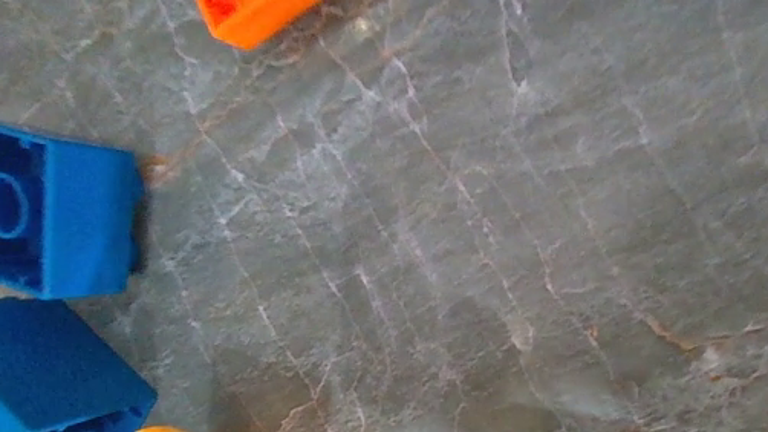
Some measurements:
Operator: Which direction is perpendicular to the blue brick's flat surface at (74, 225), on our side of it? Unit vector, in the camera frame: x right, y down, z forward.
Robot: x=0.86, y=0.19, z=-0.47
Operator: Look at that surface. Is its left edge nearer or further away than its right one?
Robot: nearer
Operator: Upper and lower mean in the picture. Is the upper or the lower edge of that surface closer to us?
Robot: the upper edge
